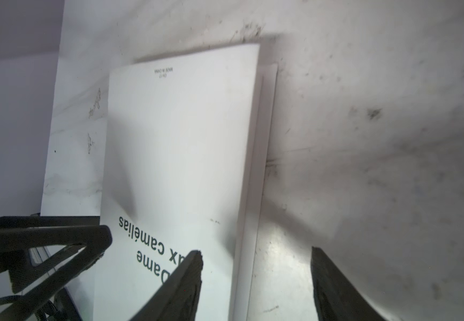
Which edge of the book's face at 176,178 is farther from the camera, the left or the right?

left

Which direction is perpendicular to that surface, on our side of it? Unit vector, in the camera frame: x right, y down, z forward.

(-0.58, 0.02, -0.81)

